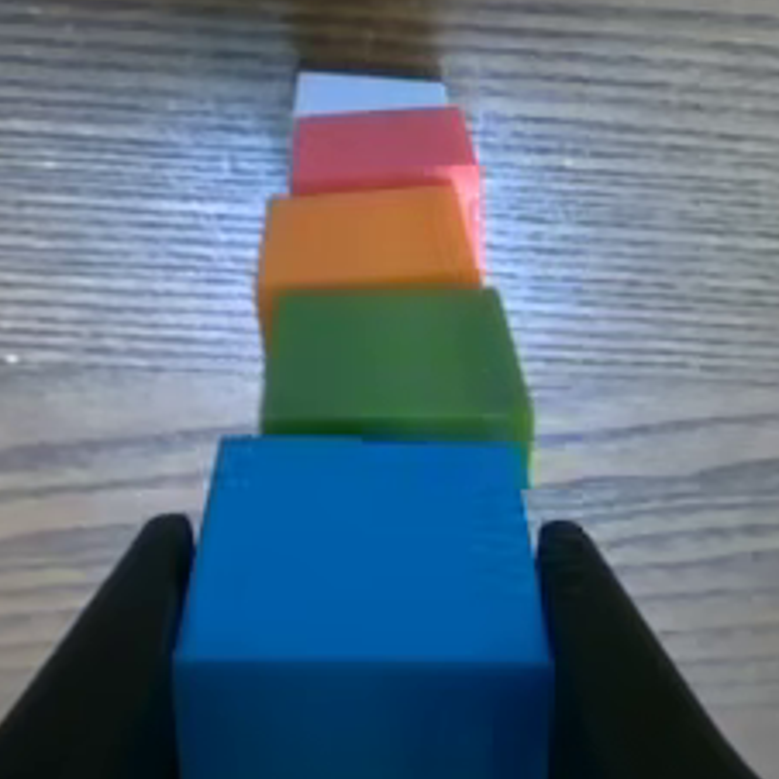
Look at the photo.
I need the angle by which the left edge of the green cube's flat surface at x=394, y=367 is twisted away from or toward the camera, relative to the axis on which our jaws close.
Away by 5°.
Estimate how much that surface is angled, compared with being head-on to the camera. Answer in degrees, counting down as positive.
-54
